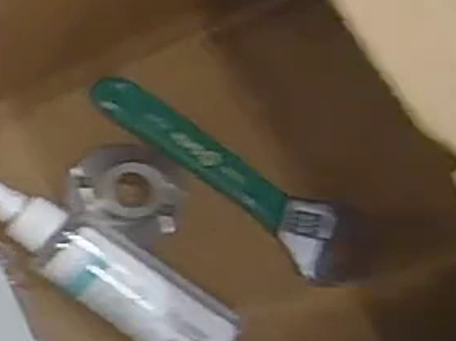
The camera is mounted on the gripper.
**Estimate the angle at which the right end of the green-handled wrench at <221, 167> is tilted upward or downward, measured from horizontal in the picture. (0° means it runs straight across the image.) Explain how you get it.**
Ends: right <356, 267>; left <97, 81>
Result: 36 degrees down

